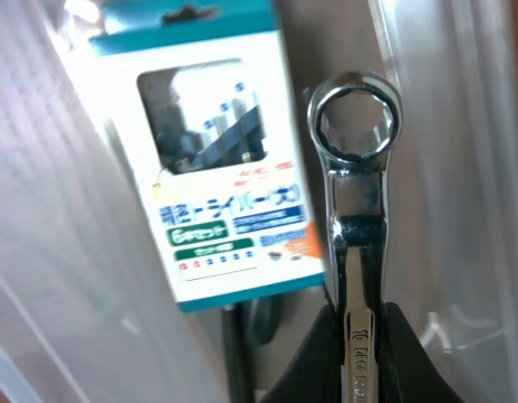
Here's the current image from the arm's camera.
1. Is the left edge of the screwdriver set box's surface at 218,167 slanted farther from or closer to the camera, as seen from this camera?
farther
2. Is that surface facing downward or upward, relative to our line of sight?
down
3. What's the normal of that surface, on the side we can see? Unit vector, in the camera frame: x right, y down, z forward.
(-0.10, 0.26, -0.96)
